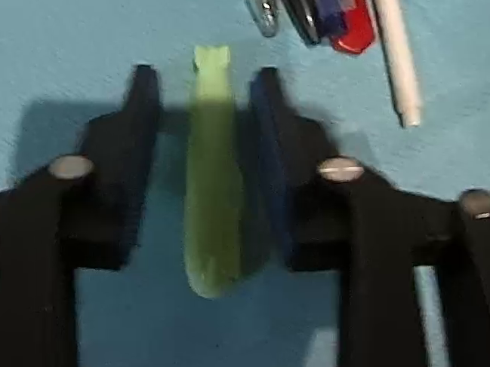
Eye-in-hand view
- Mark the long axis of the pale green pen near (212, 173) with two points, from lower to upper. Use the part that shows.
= (211, 298) and (213, 46)
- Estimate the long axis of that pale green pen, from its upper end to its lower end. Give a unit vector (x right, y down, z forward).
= x=0.01, y=1.00, z=-0.06
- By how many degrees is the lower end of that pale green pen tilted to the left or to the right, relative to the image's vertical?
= 0 degrees.
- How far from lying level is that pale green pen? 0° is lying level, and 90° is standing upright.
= 2 degrees.
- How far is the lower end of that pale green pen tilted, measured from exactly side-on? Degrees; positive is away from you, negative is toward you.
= -5
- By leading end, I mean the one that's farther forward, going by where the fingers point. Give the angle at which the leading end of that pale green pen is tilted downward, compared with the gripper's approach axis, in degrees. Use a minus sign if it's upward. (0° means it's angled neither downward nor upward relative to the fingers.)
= -44
